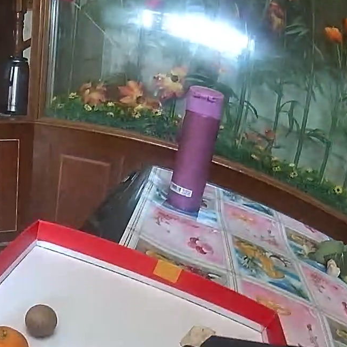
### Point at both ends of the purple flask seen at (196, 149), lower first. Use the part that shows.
(180, 210) and (208, 88)

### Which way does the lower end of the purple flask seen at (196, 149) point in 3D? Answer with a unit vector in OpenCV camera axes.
x=-0.26, y=0.94, z=0.20

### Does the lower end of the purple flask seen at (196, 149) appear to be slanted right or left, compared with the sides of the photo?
left

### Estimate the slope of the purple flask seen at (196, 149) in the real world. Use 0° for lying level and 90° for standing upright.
88°

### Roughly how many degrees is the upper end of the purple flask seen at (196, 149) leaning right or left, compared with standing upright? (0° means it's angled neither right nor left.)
2° left

